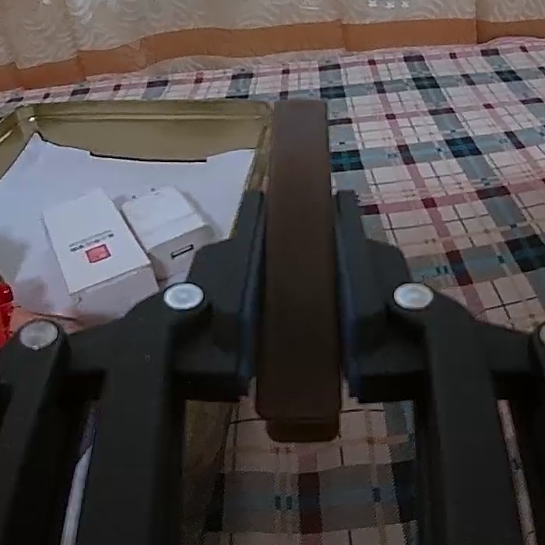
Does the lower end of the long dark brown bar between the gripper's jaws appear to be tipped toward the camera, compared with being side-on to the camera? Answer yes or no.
yes

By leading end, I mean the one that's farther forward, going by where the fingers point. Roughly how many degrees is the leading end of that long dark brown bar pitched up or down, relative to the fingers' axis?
up by 21 degrees

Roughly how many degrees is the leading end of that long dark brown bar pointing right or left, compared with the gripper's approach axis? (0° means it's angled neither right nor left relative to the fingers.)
right by 1 degree

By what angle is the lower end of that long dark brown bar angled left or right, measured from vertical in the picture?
left by 1 degree

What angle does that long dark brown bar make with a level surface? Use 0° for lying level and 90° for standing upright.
12 degrees

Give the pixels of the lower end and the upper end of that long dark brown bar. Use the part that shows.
x=296, y=442 and x=300, y=99

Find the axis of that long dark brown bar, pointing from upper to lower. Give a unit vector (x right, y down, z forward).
(-0.04, 0.85, -0.52)

